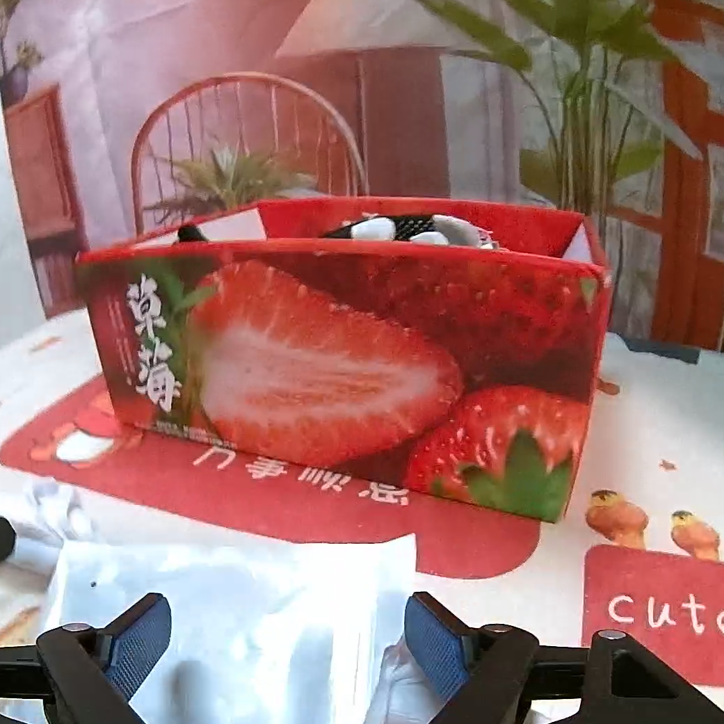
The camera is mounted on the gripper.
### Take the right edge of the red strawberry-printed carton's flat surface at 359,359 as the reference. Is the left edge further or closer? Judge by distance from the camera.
Further.

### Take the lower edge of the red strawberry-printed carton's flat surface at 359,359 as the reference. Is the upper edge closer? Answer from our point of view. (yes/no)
Yes.

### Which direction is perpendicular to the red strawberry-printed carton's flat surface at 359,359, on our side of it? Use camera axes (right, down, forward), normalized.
x=-0.38, y=0.38, z=-0.84

